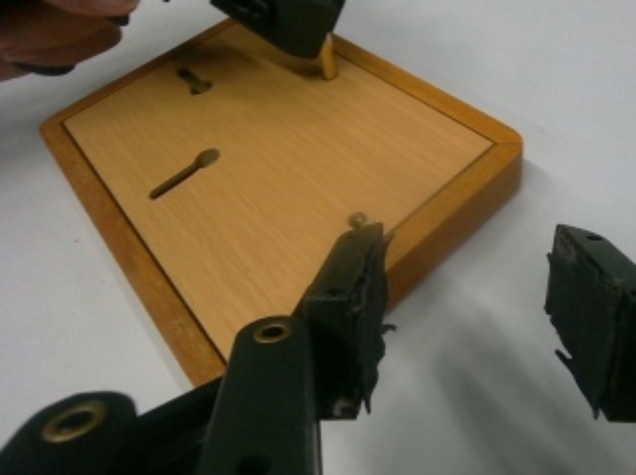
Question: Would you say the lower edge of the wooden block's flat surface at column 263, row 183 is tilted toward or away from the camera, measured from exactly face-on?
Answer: Toward

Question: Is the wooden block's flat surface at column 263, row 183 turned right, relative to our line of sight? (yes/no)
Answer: No

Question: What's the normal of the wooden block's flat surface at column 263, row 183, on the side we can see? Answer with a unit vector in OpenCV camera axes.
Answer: (-0.33, -0.56, -0.76)

